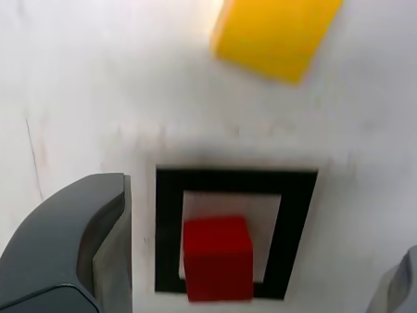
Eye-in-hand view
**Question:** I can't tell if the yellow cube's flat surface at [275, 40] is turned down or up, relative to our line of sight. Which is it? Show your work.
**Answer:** Normal (right, down, forward): (0.00, 0.51, -0.86)
Result: Down.

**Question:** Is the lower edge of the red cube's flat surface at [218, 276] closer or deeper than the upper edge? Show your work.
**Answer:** Normal (right, down, forward): (0.08, 0.36, -0.93)
Result: Deeper.

